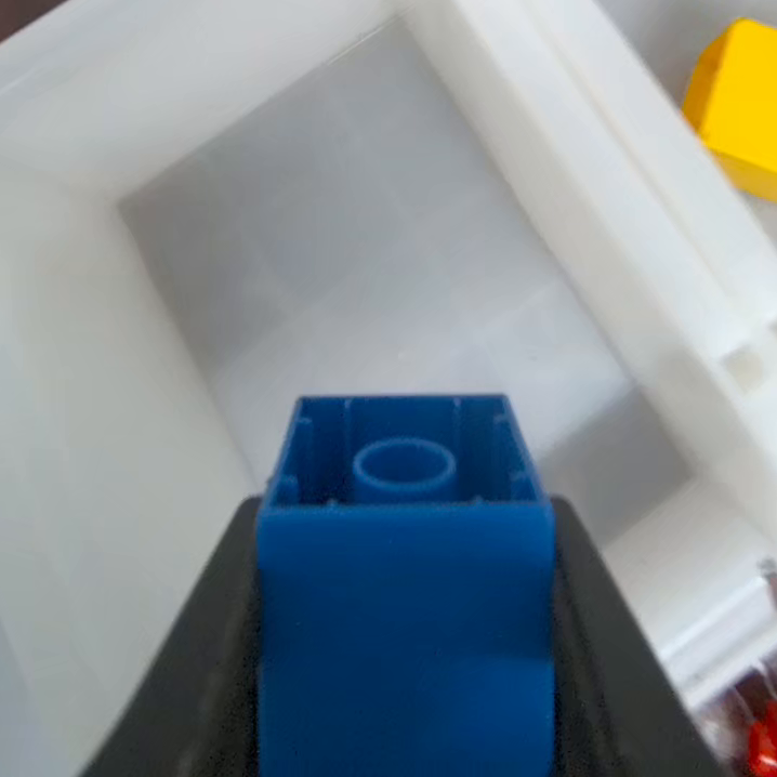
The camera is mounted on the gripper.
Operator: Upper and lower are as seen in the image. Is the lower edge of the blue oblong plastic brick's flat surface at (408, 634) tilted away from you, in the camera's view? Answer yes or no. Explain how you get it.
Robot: Normal (right, down, forward): [0.02, 0.25, -0.97]
Result: Yes.
